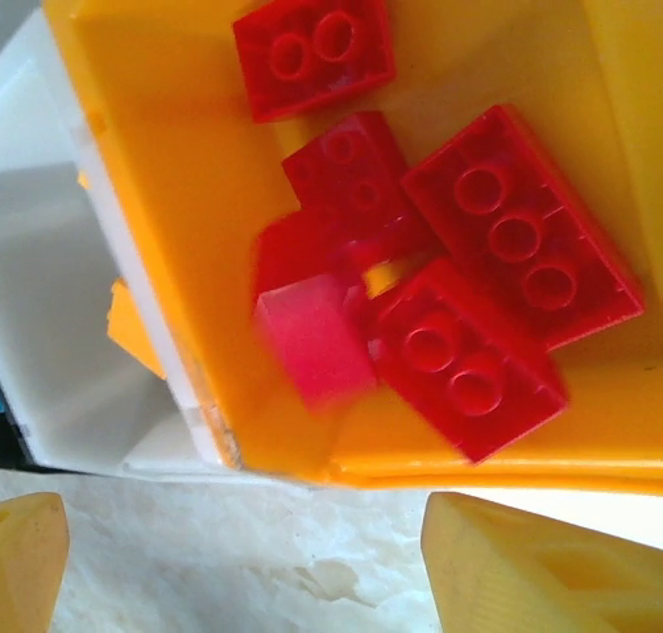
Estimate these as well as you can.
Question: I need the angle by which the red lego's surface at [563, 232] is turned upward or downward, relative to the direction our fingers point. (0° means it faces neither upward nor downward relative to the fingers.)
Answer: up by 5°

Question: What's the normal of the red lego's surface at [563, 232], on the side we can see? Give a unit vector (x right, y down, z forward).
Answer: (-0.42, 0.29, -0.86)

